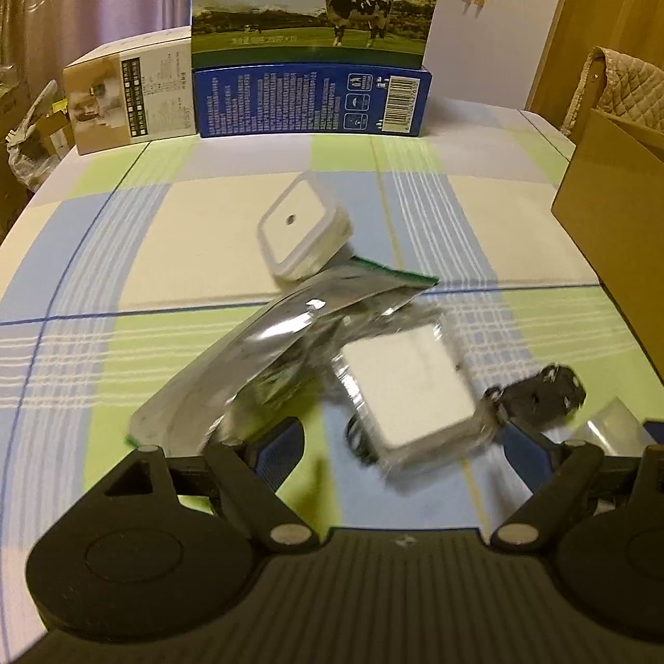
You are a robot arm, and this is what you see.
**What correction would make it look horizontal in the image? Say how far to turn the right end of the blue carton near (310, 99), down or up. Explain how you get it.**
Ends: right (429, 101); left (193, 111)
Result: Turn it 2° down.

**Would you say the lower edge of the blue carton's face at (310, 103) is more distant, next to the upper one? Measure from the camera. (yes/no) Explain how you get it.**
Normal (right, down, forward): (0.07, 0.77, -0.63)
Result: Yes.

